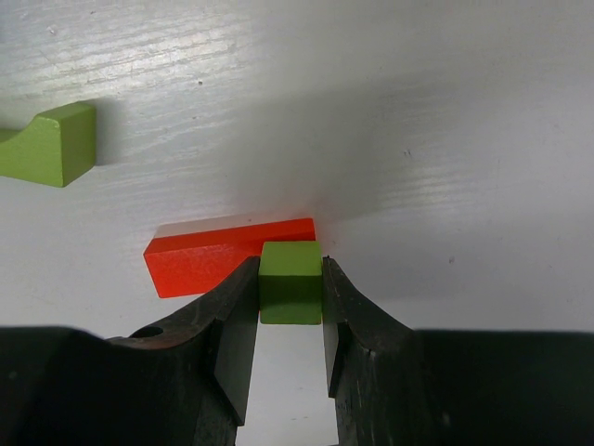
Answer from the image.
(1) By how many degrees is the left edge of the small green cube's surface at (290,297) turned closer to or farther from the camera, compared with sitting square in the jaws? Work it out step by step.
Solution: Normal (right, down, forward): (-0.03, 0.38, -0.93)
Line between the fingertips: (1.00, 0.00, -0.03)
Result: 0°.
